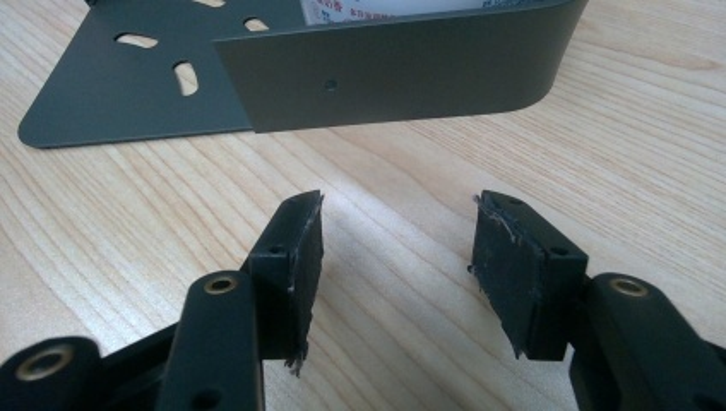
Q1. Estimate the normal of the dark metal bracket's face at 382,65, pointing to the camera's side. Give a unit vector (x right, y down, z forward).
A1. (0.04, 0.86, -0.50)

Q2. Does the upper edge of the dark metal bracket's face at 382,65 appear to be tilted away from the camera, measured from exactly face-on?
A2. No.

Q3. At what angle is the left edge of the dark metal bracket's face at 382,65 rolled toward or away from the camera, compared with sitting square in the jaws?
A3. 2 degrees toward the camera.

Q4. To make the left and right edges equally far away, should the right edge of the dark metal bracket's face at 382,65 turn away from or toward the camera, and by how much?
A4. Turn it 5 degrees toward the camera.

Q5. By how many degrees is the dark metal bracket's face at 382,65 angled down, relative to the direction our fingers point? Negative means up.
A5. 42

